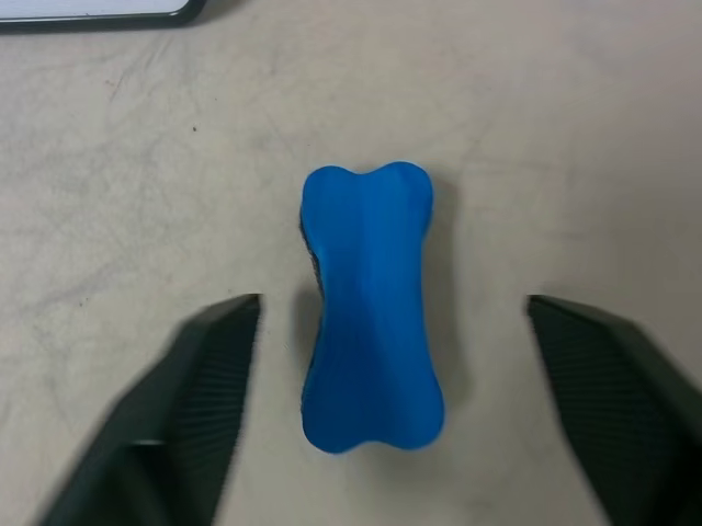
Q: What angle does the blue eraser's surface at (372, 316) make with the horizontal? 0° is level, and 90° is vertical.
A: 6°.
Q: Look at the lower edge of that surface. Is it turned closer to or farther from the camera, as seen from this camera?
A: Closer to the camera.
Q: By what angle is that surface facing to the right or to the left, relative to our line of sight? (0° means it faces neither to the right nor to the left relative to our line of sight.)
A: 3° to the right.
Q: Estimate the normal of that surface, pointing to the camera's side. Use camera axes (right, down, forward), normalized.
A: x=0.00, y=-0.29, z=-0.96
